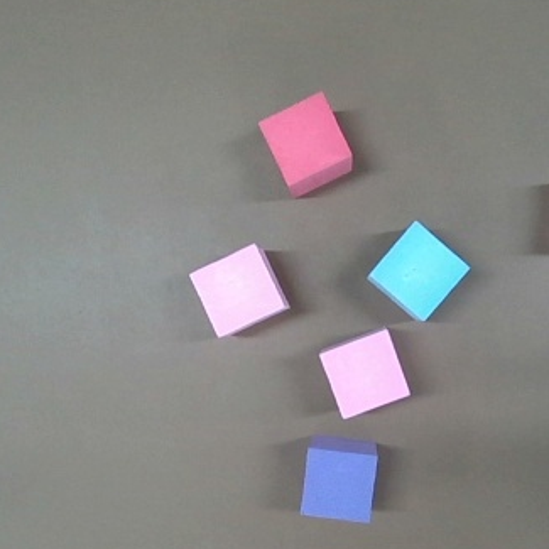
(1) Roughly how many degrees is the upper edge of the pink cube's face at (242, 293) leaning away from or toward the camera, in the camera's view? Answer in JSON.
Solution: {"direction": "away", "degrees": 2}
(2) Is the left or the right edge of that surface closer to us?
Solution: Right
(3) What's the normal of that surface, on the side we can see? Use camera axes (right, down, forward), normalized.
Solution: x=-0.11, y=-0.06, z=-0.99
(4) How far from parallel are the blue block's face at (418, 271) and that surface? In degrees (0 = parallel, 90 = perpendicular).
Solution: 0 deg
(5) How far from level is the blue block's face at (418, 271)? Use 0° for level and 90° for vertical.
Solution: 0 deg
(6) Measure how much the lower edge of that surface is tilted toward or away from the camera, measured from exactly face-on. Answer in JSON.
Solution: {"direction": "toward", "degrees": 3}
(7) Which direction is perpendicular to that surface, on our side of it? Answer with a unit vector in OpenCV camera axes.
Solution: x=-0.12, y=-0.05, z=-0.99
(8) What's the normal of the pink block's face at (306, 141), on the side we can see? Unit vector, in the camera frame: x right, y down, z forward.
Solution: x=-0.13, y=-0.02, z=-0.99
